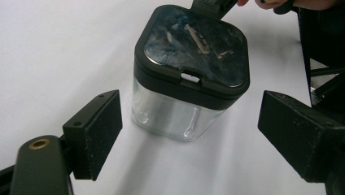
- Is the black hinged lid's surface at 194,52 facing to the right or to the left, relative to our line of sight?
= Right.
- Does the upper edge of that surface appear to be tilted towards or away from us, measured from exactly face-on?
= Away.
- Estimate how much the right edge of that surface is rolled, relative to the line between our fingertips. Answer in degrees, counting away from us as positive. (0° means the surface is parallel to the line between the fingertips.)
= 11
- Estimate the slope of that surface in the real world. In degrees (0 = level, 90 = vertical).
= 2°.
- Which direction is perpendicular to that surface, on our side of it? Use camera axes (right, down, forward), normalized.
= [0.19, -0.52, -0.83]
